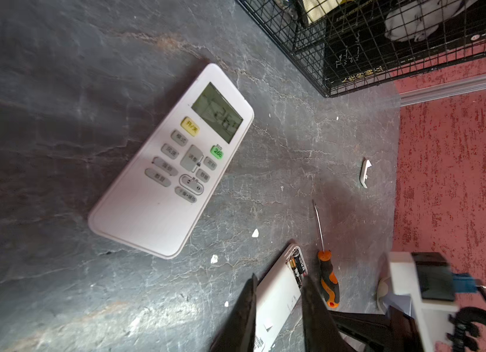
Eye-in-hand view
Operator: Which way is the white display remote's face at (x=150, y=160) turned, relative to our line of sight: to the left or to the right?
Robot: Right
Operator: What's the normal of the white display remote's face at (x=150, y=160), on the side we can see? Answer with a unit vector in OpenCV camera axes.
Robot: x=0.62, y=0.00, z=-0.78
